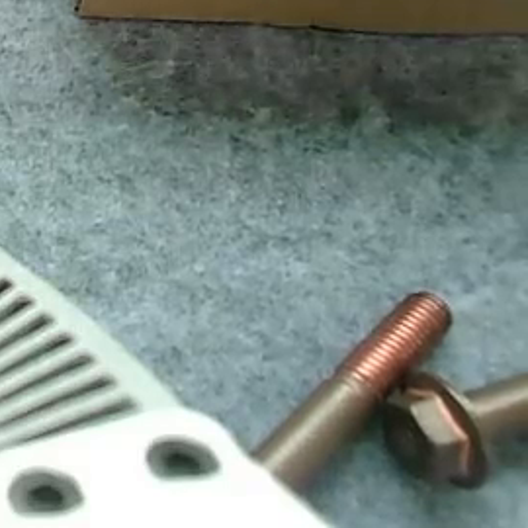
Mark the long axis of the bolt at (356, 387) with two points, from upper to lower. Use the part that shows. (437, 296) and (276, 477)
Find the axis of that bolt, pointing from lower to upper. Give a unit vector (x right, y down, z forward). [0.61, -0.63, 0.48]
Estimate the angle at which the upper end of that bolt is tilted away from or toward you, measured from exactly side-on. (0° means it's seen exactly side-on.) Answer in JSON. {"direction": "away", "degrees": 27}
